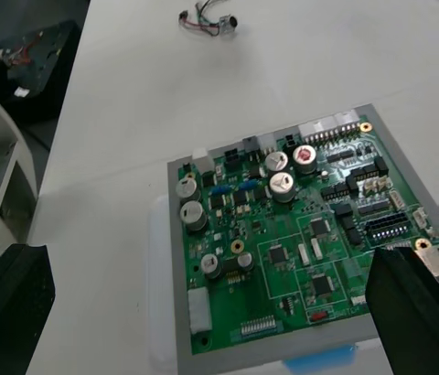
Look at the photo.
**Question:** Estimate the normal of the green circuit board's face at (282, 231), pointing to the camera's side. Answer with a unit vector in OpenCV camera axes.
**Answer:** [-0.27, -0.47, -0.84]

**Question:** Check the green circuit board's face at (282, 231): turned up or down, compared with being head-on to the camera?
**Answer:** up

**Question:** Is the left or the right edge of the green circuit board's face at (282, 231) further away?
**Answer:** left

